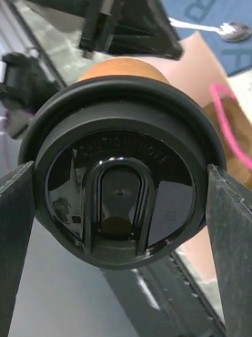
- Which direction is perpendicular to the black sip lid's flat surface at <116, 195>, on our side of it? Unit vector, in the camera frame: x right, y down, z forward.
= x=-0.02, y=0.48, z=-0.88
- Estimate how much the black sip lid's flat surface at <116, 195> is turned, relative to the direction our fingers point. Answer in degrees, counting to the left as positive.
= 0
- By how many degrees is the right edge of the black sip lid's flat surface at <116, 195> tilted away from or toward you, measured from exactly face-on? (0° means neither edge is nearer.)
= 3° toward
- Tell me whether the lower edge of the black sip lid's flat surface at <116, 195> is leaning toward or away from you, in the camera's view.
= away
